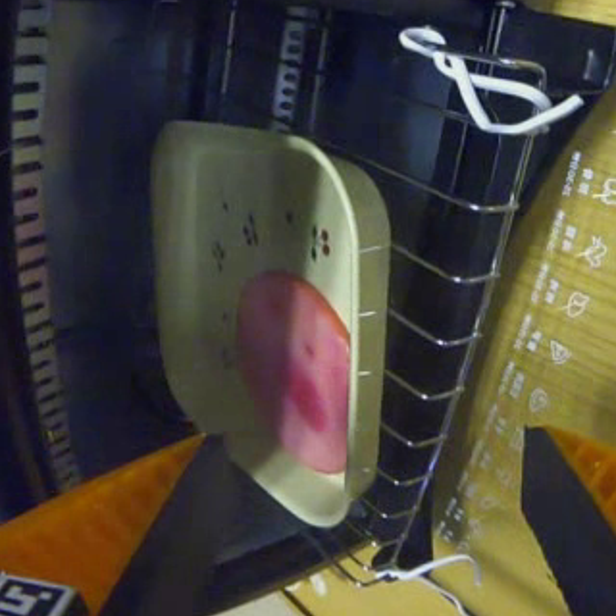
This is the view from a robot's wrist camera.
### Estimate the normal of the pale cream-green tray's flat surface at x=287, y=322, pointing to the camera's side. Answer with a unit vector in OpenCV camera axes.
(-0.84, 0.21, -0.51)

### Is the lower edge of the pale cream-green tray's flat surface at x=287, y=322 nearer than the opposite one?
Nope.

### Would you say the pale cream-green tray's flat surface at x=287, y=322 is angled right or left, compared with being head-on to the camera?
Left.

